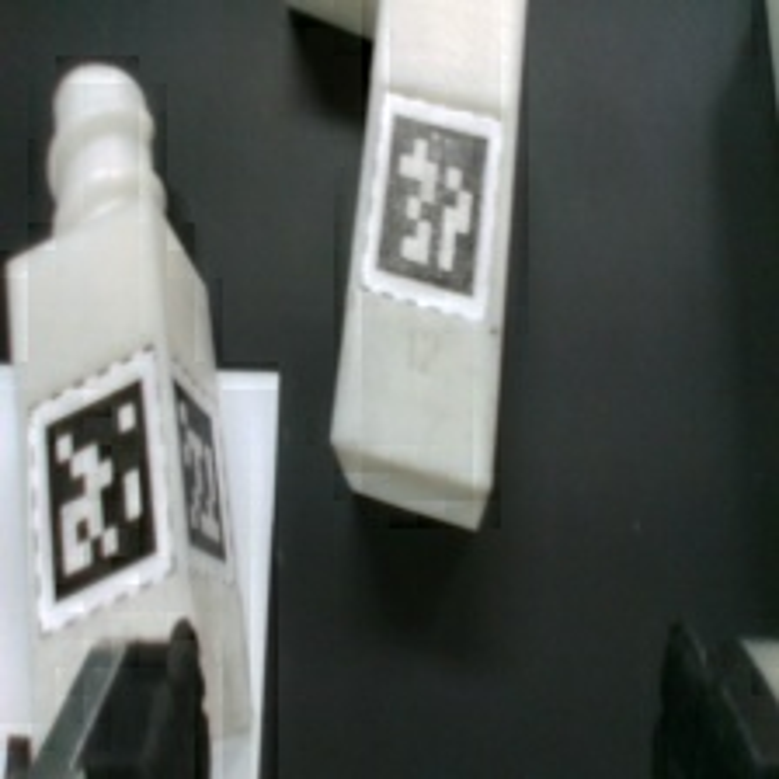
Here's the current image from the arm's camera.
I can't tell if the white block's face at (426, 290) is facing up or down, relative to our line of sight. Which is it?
Up.
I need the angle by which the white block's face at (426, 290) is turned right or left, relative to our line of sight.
0 degrees.
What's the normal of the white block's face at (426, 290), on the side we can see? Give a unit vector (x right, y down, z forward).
(-0.07, -0.29, -0.96)
